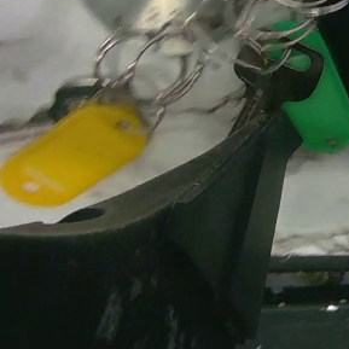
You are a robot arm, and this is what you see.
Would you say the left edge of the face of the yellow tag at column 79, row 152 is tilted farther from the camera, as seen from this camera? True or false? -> True.
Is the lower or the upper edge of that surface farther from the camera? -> Lower.
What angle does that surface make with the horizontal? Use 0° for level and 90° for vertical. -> 1°.
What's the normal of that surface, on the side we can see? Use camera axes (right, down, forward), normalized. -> (-0.19, 0.63, -0.75)
